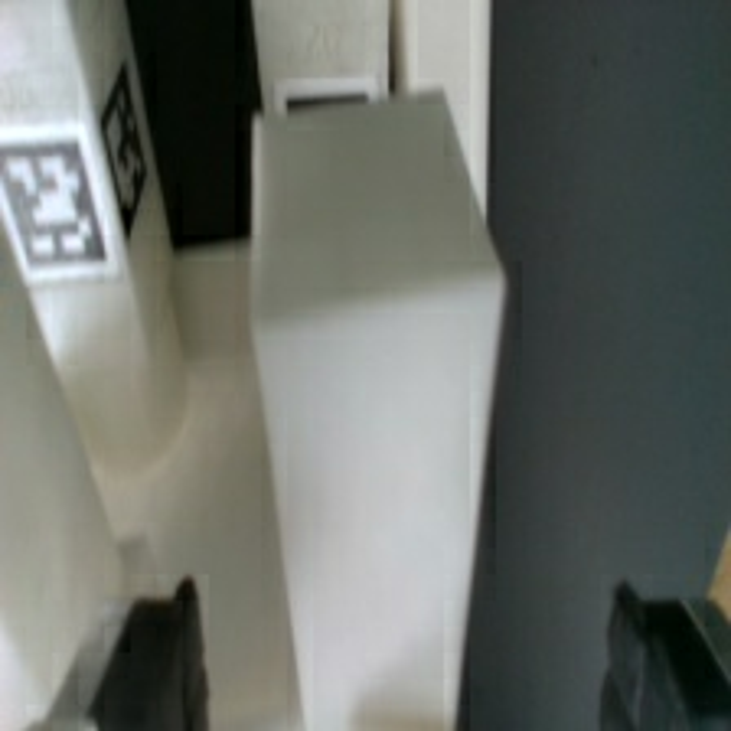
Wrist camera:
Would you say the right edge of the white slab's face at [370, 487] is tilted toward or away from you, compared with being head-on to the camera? away
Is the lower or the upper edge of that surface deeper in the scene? lower
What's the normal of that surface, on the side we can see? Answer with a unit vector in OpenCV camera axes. x=0.12, y=0.66, z=-0.74
